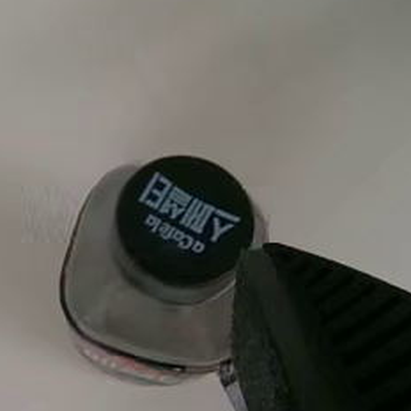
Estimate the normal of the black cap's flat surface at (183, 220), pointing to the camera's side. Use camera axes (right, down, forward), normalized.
x=0.15, y=-0.32, z=-0.94
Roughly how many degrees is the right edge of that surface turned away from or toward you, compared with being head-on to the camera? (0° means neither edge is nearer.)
7° away
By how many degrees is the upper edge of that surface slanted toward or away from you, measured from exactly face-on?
18° away
